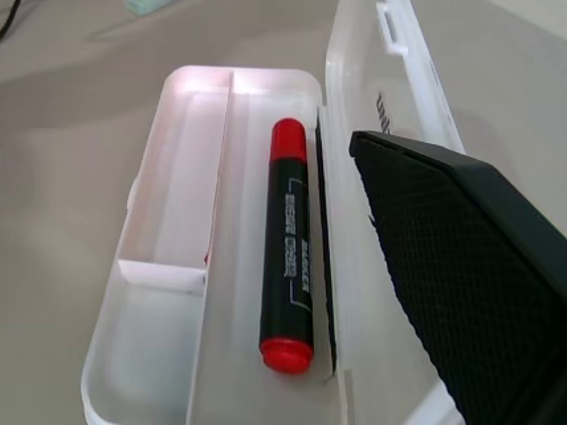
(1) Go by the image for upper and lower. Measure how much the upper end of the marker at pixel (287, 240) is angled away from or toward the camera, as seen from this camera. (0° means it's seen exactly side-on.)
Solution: away by 38 deg
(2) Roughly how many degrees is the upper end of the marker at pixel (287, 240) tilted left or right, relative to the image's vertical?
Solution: right by 1 deg
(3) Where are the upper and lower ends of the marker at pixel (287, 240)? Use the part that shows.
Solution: (289, 119) and (284, 372)
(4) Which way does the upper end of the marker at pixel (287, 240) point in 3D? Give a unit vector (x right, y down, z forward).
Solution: [0.04, -0.78, 0.63]
